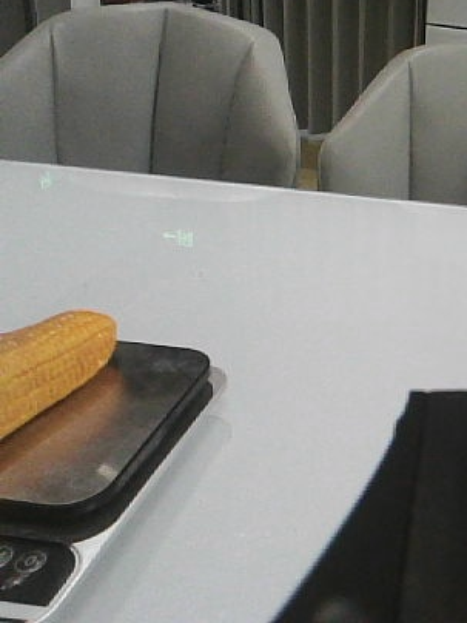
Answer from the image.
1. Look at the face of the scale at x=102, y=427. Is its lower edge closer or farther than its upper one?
closer
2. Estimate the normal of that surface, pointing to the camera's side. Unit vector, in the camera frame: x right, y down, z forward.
x=-0.04, y=-0.90, z=-0.44
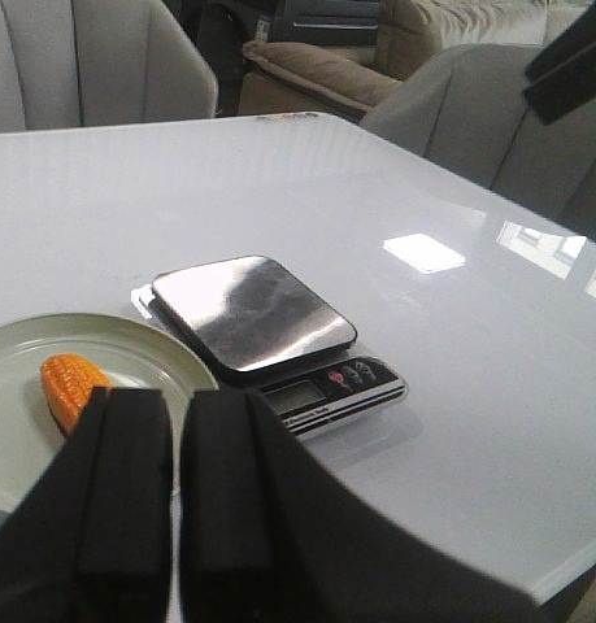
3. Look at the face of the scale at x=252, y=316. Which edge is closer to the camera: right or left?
the left edge
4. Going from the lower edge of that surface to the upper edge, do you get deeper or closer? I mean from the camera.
deeper
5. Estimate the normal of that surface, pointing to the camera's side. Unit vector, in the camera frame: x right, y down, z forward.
x=0.24, y=-0.81, z=-0.54
